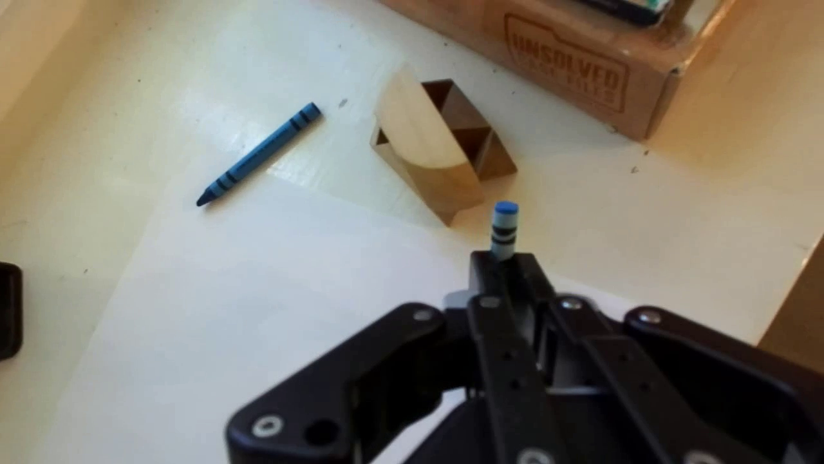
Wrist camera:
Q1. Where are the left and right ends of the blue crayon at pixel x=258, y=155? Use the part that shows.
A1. x=197, y=205 and x=317, y=106

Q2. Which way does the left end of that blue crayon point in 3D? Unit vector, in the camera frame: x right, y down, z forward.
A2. [-0.78, 0.63, 0.05]

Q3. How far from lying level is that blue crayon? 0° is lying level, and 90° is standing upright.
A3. 1 deg

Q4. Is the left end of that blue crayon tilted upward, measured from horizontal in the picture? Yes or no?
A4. no

